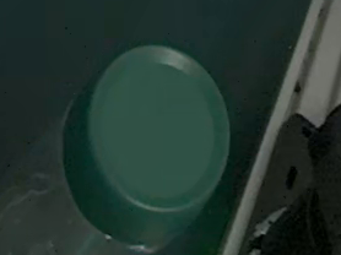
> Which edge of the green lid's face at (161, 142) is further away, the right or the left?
right
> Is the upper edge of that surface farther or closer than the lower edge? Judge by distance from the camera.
farther
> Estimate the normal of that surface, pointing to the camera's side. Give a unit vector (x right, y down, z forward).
(0.50, -0.43, -0.75)
